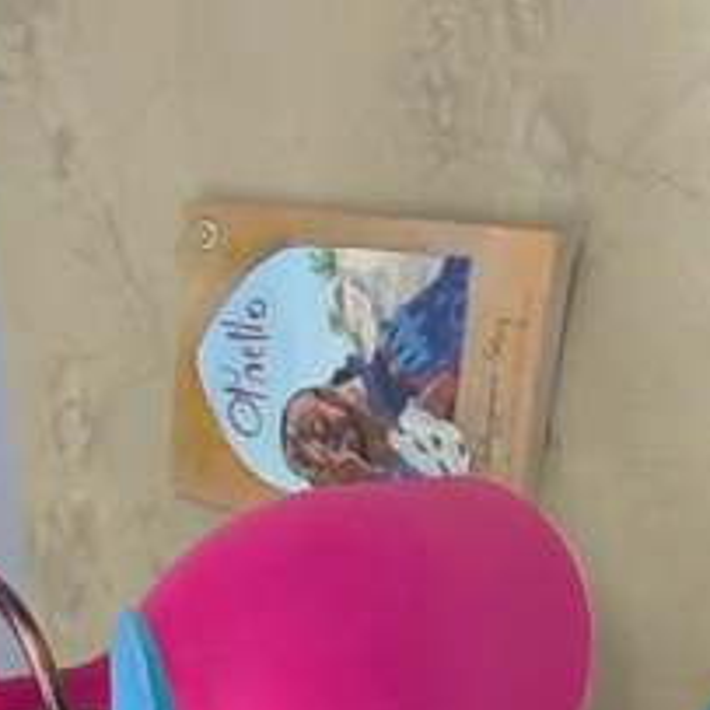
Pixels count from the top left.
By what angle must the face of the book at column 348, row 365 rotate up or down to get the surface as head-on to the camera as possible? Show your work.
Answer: Normal (right, down, forward): (-0.65, -0.01, -0.76)
Result: Turn it 1° down
